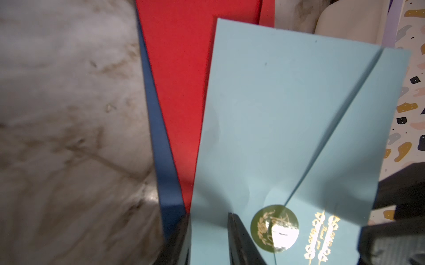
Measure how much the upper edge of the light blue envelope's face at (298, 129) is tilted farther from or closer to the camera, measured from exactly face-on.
6 deg closer.

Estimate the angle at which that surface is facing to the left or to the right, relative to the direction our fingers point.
4 deg left.

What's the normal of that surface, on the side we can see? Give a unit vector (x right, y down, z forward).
(-0.05, 0.10, -0.99)

